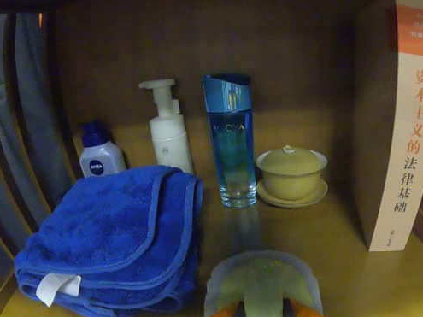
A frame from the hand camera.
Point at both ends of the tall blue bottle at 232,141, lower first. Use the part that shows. 239,208 and 227,73
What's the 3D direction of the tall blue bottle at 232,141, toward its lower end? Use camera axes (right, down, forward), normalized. x=0.12, y=0.91, z=0.39
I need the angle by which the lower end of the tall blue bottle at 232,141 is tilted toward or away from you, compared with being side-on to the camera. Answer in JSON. {"direction": "away", "degrees": 21}
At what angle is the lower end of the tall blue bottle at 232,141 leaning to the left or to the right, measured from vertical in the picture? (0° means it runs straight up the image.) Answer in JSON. {"direction": "right", "degrees": 5}
